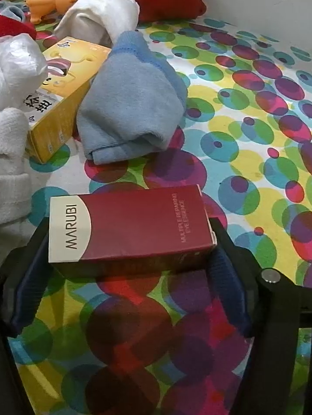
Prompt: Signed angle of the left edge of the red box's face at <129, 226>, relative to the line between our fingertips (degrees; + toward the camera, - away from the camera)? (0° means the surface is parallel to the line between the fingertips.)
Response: 0

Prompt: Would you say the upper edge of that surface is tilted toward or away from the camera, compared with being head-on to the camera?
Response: away

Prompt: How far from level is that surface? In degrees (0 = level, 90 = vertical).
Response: 1°

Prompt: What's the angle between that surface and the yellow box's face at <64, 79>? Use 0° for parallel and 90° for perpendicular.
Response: 2°

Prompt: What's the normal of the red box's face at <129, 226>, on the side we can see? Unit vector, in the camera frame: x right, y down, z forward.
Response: (0.08, -0.44, -0.90)

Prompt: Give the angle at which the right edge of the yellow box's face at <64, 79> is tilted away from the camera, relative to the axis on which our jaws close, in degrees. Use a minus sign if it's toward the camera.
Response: 2

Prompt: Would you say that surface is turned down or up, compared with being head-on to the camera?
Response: up

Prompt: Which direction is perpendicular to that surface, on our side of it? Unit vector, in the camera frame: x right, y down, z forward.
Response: (0.11, -0.44, -0.89)

